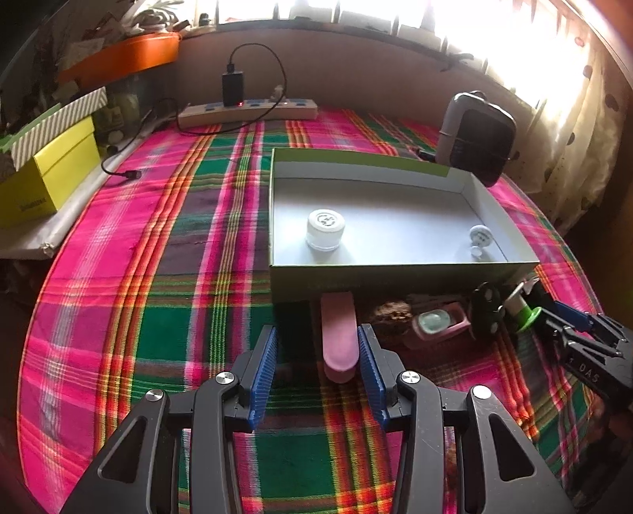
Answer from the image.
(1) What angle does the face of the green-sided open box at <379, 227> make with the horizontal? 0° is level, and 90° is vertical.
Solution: 1 degree
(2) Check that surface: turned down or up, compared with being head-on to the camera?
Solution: up
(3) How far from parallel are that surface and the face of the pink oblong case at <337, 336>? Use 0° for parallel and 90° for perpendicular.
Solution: 12 degrees
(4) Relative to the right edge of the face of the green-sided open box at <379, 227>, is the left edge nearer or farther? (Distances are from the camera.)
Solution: nearer
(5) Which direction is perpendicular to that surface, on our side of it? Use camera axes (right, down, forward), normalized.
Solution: (0.11, -0.64, -0.76)
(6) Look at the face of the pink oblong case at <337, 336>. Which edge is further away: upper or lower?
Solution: upper
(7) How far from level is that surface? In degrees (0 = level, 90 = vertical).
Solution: 12 degrees
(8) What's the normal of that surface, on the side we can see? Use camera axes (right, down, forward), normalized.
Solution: (-0.03, -0.76, -0.65)
